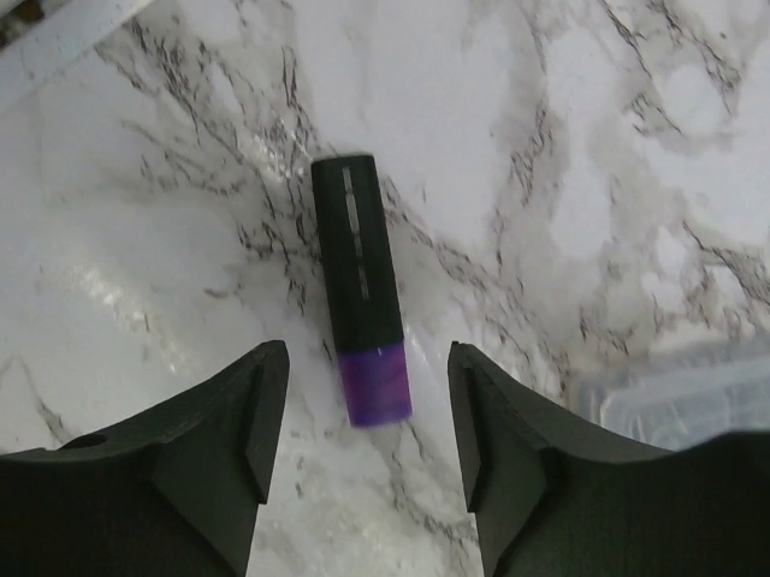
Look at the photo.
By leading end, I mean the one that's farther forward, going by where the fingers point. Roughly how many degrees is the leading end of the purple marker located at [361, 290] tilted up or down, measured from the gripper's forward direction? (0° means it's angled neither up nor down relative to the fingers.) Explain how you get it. Ends: upper [338, 156]; lower [383, 423]
Axis, lower to upper (right, down, forward): [-0.16, -0.98, -0.14]
Fingers: [0.00, -0.76, 0.65]
Result: 49 degrees up
